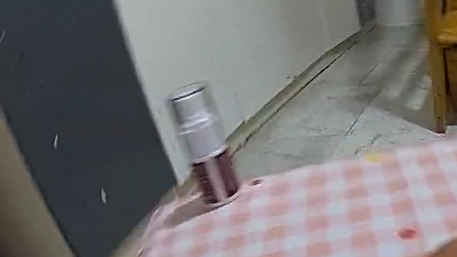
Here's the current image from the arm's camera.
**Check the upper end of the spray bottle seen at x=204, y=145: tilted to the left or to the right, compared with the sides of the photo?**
left

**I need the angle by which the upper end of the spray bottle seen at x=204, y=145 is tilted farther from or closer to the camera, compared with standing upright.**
farther by 10°

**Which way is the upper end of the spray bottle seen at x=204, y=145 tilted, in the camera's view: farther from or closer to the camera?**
closer

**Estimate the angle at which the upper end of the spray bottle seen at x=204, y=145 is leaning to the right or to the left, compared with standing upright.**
right by 1°

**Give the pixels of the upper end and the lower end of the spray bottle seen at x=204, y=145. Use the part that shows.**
x=186, y=87 and x=224, y=203

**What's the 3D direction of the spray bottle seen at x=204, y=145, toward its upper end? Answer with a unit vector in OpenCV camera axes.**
[-0.30, -0.94, -0.15]

